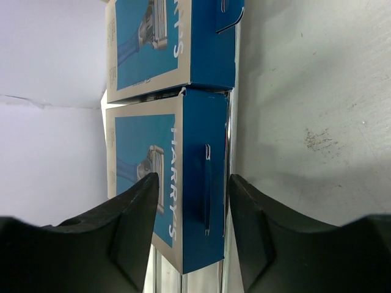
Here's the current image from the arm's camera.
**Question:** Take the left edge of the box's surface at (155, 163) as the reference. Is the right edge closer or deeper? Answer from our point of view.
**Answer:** closer

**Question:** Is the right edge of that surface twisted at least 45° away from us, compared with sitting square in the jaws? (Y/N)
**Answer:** N

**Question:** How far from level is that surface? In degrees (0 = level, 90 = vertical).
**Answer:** 1°

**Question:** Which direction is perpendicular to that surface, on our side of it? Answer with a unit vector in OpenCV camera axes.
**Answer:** x=-0.83, y=0.04, z=-0.55

